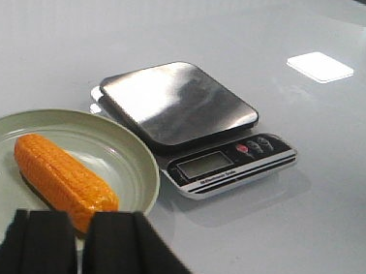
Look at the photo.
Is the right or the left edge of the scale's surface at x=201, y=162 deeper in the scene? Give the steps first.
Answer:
Normal (right, down, forward): [0.23, -0.73, -0.64]
Result: Right.
